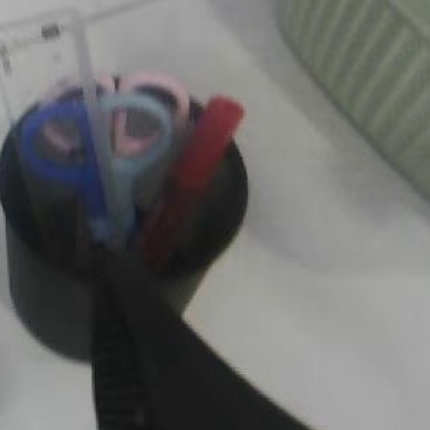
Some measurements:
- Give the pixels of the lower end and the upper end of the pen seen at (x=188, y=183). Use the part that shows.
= (x=146, y=268) and (x=230, y=98)
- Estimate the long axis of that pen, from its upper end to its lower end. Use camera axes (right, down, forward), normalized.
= x=-0.43, y=0.83, z=0.36
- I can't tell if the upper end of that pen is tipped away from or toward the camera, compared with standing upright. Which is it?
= away from the camera
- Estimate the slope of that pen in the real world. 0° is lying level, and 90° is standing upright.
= 51 deg
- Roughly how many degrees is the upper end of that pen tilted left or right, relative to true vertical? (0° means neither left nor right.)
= 5 deg right
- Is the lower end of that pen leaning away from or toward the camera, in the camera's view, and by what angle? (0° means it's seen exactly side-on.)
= 20 deg away from the camera
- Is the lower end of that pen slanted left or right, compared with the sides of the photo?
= left
